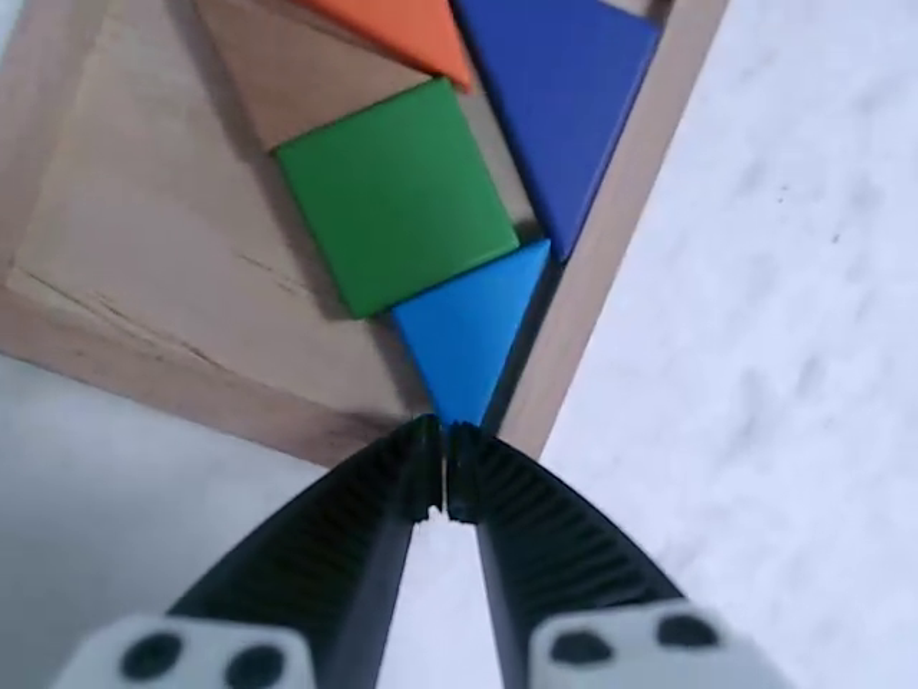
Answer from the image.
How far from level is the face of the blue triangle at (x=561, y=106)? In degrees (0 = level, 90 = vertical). 2°.
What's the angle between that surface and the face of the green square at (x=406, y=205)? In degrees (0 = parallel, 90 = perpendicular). 2°.
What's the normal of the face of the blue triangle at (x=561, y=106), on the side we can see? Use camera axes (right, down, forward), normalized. [0.04, 0.12, -0.99]
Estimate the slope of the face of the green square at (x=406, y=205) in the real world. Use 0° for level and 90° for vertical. 3°.
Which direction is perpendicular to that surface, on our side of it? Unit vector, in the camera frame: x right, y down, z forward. [0.03, 0.15, -0.99]
